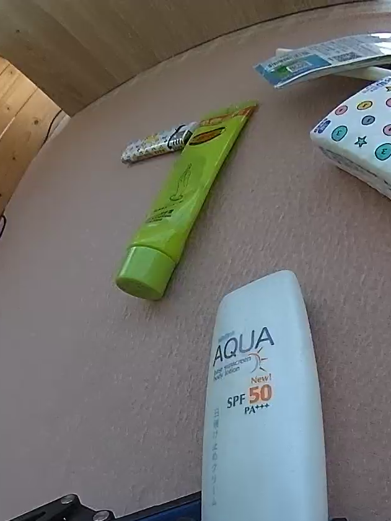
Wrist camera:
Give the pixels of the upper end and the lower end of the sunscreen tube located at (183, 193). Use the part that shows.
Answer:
(239, 96) and (136, 296)
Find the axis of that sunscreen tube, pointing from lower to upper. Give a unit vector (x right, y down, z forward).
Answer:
(0.31, -0.83, 0.47)
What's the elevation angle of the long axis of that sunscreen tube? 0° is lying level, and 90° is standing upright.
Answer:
6°.
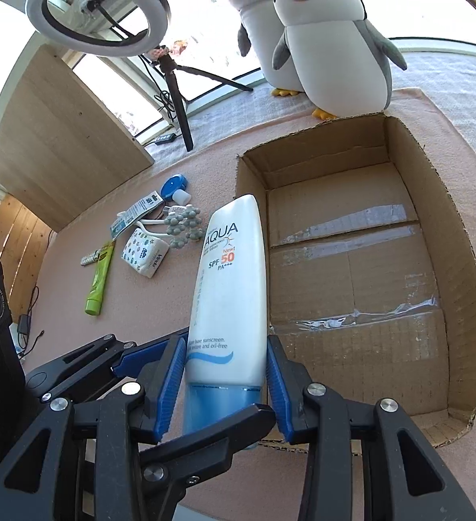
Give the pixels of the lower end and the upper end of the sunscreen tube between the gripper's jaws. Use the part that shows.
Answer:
(218, 438) and (237, 193)
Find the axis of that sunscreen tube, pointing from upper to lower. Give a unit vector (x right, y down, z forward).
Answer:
(-0.06, 0.87, -0.49)
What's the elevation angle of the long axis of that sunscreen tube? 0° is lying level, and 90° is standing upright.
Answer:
2°.
